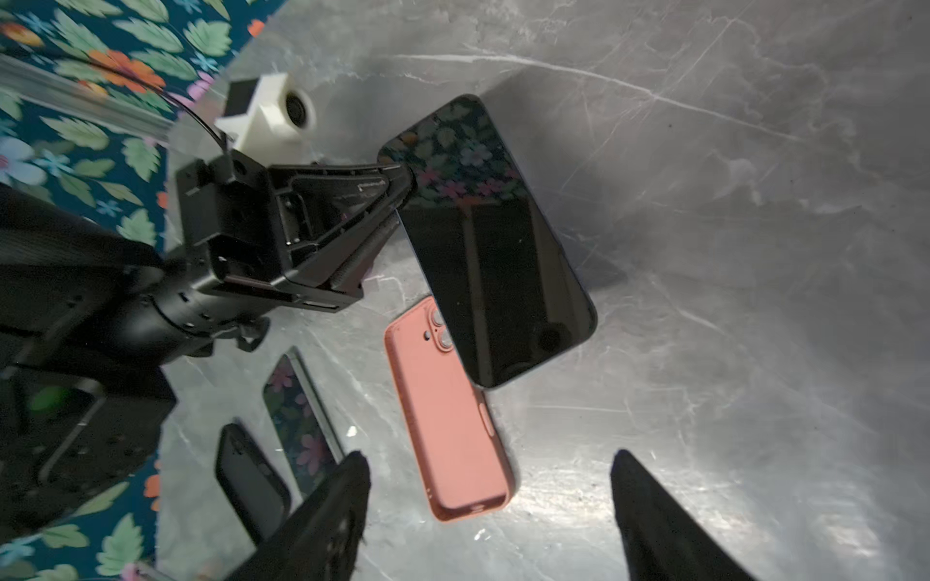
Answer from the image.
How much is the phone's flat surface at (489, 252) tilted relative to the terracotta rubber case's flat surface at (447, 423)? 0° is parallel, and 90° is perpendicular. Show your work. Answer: Normal (right, down, forward): [-0.21, -0.25, -0.95]
Other normal: [-0.55, -0.05, -0.83]
Result: 24 degrees
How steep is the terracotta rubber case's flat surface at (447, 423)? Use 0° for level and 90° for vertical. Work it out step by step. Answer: Normal (right, down, forward): [-0.55, -0.05, -0.83]
Up: [-0.55, -0.06, -0.83]
Result: 1 degree
